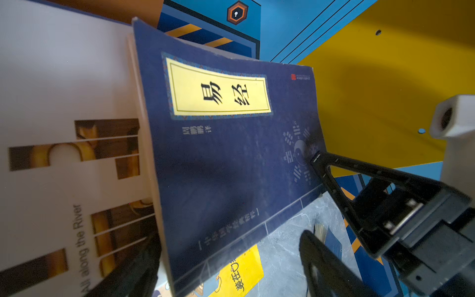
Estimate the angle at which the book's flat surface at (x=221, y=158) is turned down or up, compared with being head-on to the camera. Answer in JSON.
{"direction": "up", "degrees": 6}
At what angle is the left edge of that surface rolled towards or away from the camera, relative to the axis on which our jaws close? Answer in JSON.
{"direction": "towards", "degrees": 36}
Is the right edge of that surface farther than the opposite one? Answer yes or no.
Yes.
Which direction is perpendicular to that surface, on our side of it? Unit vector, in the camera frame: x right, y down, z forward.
[0.62, -0.14, -0.77]
